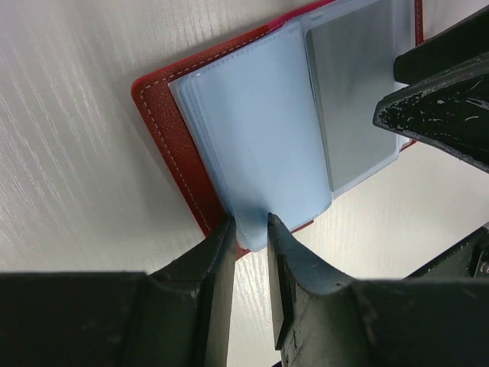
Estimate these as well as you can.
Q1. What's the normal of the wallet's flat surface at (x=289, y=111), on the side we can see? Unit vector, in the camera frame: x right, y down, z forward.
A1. [0.46, 0.37, -0.81]

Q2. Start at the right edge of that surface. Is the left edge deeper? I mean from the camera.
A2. No.

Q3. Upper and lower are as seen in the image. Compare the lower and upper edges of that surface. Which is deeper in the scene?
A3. Lower.

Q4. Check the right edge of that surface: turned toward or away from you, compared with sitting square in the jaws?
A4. Away.

